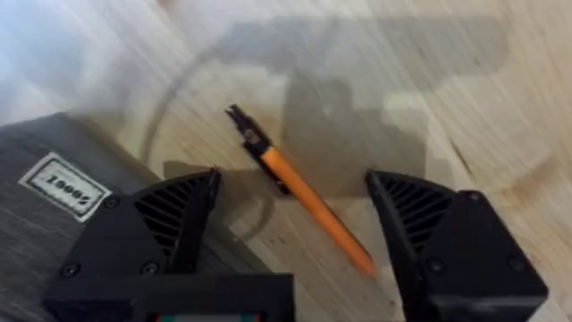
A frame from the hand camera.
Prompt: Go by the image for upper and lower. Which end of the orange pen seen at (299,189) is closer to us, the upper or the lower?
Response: upper

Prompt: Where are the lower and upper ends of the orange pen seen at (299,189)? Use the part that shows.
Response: (376,274) and (226,110)

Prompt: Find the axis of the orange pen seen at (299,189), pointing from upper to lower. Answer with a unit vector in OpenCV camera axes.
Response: x=0.65, y=0.72, z=0.23

